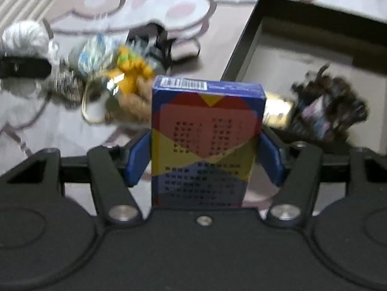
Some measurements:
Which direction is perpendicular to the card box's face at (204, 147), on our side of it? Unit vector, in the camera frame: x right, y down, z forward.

x=-0.02, y=0.52, z=-0.85

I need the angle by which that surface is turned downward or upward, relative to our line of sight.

32 deg downward

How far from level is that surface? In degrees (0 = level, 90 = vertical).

53 deg

